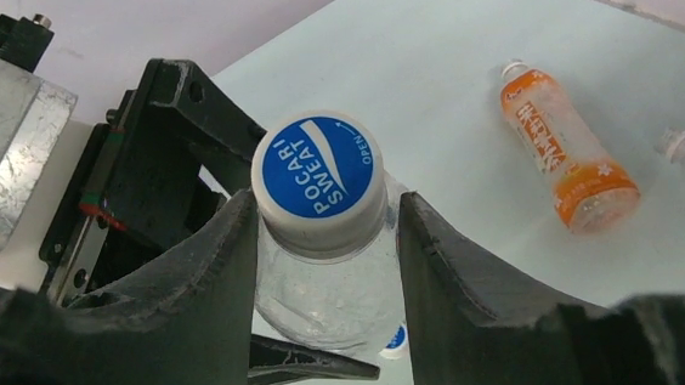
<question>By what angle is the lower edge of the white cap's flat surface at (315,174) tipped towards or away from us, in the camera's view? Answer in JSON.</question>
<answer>{"direction": "towards", "degrees": 17}</answer>
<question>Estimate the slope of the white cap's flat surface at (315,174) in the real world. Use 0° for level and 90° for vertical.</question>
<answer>25°</answer>
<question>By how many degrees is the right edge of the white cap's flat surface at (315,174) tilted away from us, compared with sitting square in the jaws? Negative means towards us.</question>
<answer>-2</answer>
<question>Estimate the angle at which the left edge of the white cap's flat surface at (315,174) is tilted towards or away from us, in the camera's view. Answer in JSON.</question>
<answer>{"direction": "away", "degrees": 5}</answer>
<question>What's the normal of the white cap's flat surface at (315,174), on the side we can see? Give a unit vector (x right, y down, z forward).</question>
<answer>[-0.03, -0.26, -0.96]</answer>
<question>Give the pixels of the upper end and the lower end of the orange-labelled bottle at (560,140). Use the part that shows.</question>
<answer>(511,61) and (612,225)</answer>
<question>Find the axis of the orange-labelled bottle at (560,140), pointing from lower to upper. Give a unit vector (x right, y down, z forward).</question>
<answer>[-0.14, -0.76, 0.63]</answer>
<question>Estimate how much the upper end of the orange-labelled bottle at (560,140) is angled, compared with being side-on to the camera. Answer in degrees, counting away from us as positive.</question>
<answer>38</answer>
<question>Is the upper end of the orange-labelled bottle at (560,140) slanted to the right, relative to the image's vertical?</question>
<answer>no</answer>
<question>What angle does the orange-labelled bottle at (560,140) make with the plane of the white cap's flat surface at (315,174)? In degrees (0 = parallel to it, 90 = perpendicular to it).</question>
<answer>24°</answer>
